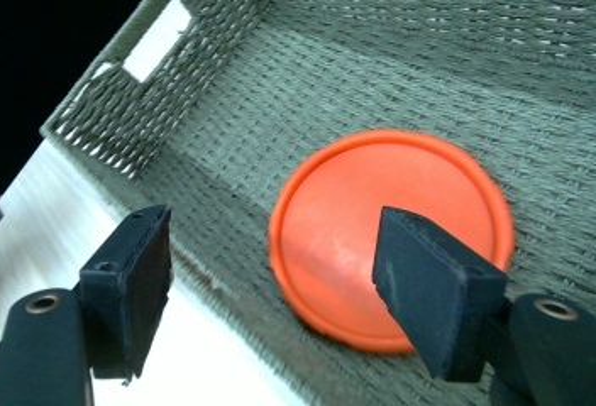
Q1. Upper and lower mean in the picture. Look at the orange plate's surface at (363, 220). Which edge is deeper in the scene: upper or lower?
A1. Upper.

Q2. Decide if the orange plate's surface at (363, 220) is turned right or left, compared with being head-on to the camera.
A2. Left.

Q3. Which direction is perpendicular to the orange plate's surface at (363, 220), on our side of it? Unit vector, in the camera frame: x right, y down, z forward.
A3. x=-0.31, y=-0.34, z=-0.89

